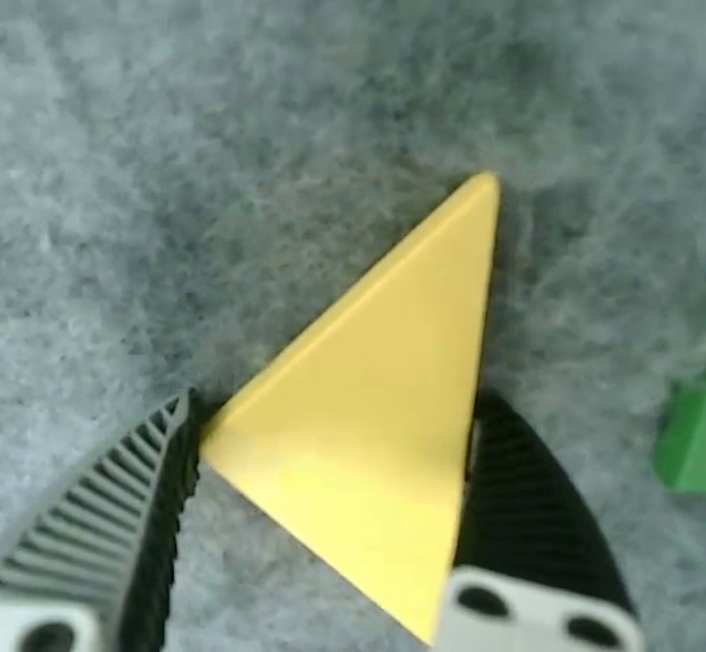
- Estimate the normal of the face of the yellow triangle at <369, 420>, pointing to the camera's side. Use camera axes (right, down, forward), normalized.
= x=0.07, y=0.37, z=-0.93
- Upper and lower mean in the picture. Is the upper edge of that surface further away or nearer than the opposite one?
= nearer
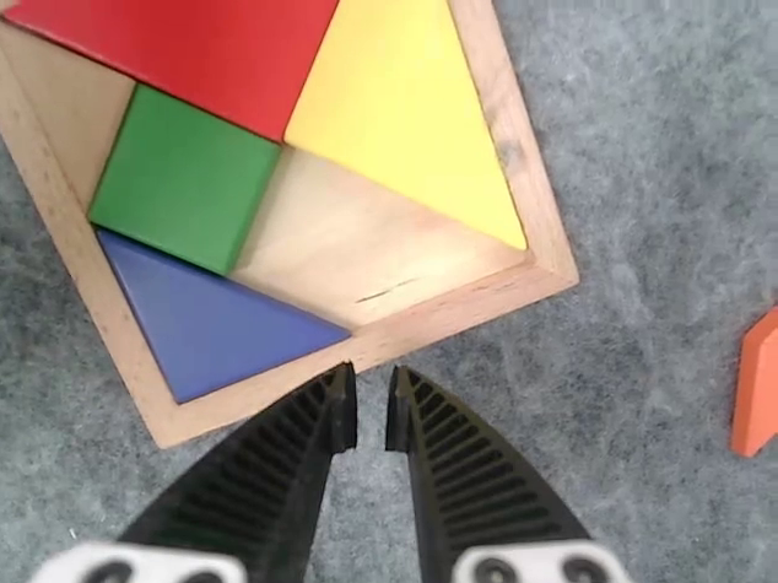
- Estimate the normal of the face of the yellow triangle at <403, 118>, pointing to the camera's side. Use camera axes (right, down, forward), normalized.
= x=0.10, y=0.15, z=-0.98
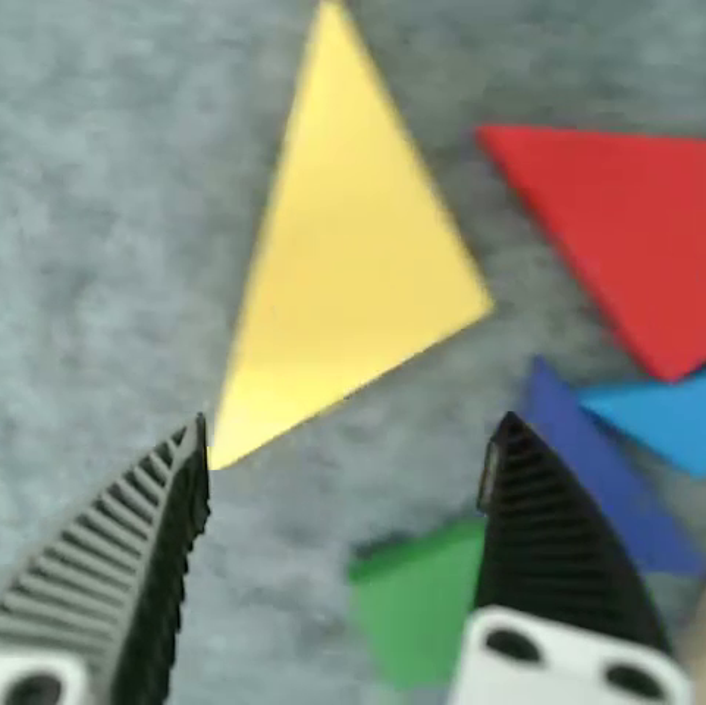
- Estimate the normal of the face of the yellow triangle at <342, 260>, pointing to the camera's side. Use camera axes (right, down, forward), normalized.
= x=0.09, y=0.23, z=-0.97
